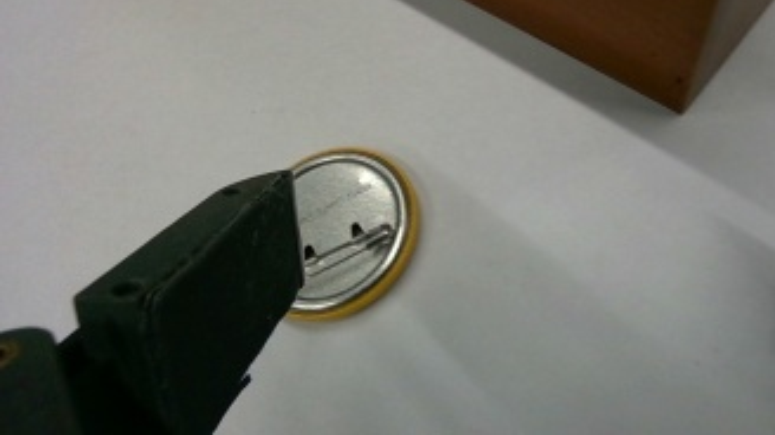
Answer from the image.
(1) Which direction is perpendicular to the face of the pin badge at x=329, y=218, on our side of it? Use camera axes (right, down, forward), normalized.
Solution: x=-0.36, y=-0.37, z=-0.86
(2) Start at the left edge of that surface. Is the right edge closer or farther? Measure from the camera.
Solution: closer
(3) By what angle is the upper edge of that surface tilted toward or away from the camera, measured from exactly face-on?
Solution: away by 25 degrees
